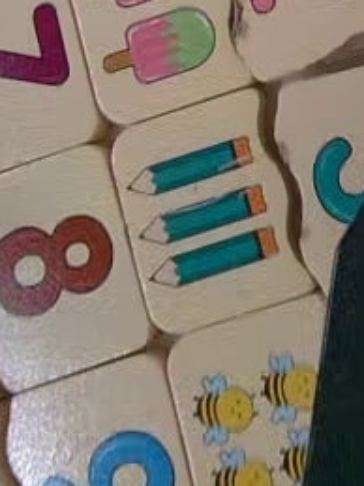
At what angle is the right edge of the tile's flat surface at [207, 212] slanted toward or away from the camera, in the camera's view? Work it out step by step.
Normal (right, down, forward): x=-0.33, y=0.13, z=-0.94
Result: toward by 18°
